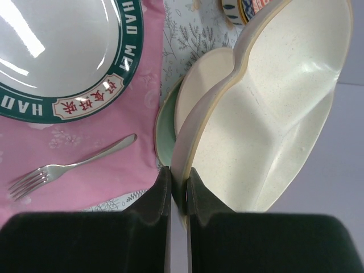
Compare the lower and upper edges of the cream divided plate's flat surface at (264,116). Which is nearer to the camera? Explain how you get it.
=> Normal (right, down, forward): (0.46, 0.34, -0.82)
Result: the upper edge
